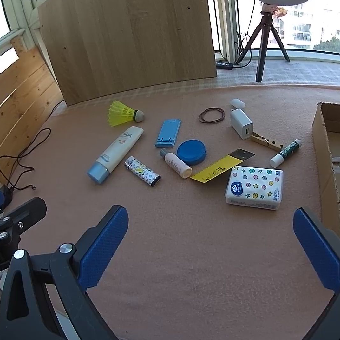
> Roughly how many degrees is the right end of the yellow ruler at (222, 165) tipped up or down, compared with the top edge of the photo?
29° up
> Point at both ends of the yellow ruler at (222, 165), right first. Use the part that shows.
(251, 149) and (193, 182)
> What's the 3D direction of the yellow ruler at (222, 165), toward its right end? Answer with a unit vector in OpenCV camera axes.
[0.89, -0.46, 0.06]
